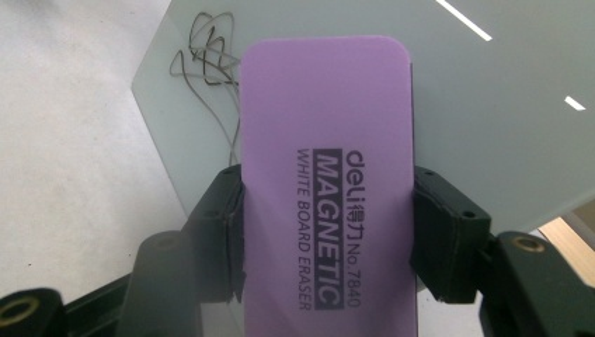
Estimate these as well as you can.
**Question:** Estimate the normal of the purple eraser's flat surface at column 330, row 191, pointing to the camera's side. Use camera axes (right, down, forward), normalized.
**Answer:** [-0.08, 0.01, -1.00]

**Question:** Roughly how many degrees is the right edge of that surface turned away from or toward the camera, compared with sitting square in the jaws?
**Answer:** 5° toward.

